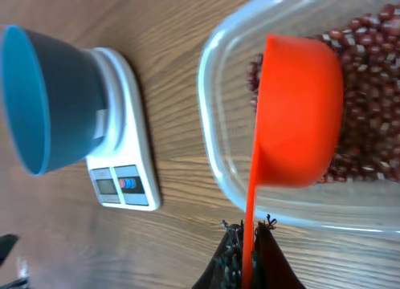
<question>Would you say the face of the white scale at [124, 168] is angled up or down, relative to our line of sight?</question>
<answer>Down</answer>
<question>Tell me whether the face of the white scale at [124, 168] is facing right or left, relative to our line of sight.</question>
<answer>Left</answer>
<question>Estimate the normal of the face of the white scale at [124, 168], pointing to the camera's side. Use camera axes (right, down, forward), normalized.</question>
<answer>x=-0.71, y=0.23, z=-0.66</answer>
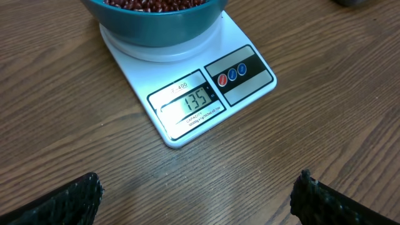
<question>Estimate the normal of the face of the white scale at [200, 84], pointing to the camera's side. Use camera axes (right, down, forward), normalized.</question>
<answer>x=0.14, y=-0.28, z=-0.95</answer>
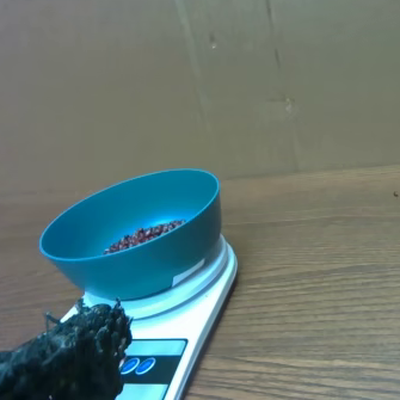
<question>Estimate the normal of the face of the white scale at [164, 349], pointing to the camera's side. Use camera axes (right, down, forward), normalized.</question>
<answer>x=-0.30, y=-0.82, z=-0.49</answer>
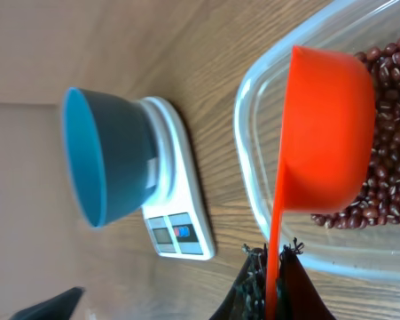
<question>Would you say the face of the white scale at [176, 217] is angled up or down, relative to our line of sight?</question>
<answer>Down</answer>
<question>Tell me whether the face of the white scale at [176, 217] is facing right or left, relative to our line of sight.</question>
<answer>Left</answer>
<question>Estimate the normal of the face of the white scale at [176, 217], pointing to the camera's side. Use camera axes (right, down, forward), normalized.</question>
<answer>x=-0.82, y=0.22, z=-0.52</answer>
